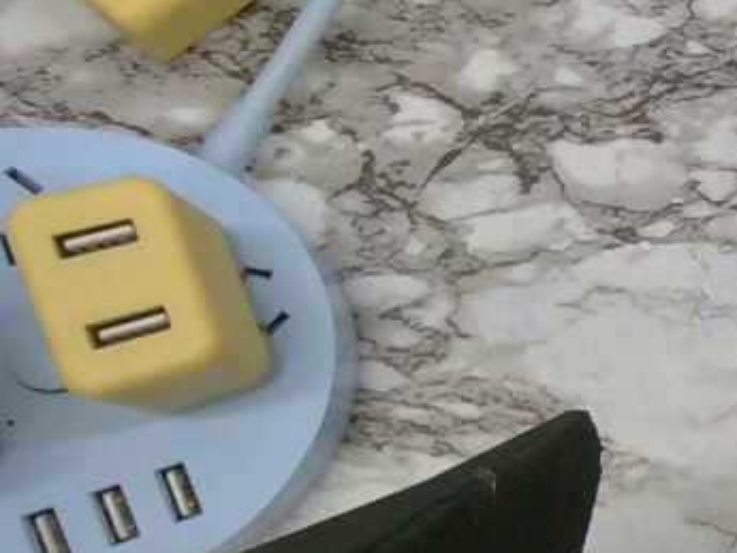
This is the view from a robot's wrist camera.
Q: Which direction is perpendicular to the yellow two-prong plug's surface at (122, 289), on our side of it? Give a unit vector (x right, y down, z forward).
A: [-0.17, -0.18, -0.97]
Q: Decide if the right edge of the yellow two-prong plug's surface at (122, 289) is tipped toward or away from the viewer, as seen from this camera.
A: toward the viewer
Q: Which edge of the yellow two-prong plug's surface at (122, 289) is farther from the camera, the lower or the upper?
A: the upper edge
